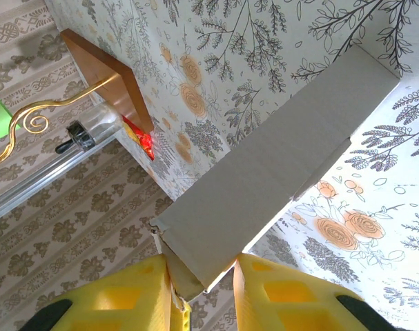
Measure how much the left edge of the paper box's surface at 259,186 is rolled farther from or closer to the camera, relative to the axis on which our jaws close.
closer by 5 degrees
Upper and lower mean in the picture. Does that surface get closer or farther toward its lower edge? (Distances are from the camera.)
closer
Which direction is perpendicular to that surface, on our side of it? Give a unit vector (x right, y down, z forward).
(0.12, -0.37, -0.92)
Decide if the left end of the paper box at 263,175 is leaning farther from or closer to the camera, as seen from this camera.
closer
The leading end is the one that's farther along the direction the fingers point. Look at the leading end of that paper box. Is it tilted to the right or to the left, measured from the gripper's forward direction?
right
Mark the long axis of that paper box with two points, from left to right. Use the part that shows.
162,274 and 378,62
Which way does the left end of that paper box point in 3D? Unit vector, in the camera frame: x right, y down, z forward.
(-0.71, 0.62, -0.34)
